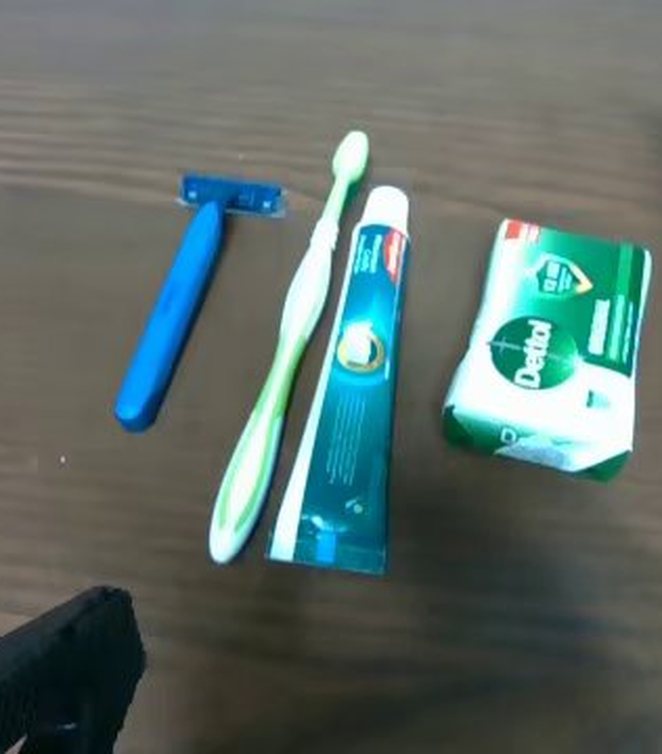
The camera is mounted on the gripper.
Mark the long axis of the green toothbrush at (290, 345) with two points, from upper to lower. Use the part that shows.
(358, 131) and (221, 563)
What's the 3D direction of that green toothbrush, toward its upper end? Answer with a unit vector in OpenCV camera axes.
[0.22, -0.83, 0.51]
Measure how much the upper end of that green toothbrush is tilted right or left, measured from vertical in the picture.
Right by 18 degrees
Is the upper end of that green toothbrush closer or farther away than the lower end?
Farther away
